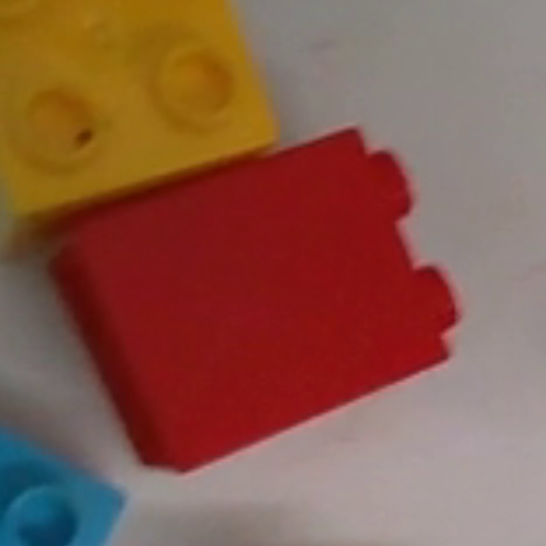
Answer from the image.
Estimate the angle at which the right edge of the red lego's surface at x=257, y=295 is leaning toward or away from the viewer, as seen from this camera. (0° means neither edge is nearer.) 12° away from the viewer.
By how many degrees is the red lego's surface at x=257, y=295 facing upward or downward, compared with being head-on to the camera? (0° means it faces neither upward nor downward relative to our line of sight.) 5° upward.
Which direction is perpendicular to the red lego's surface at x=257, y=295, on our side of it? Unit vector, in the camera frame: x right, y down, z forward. [0.21, -0.09, -0.97]
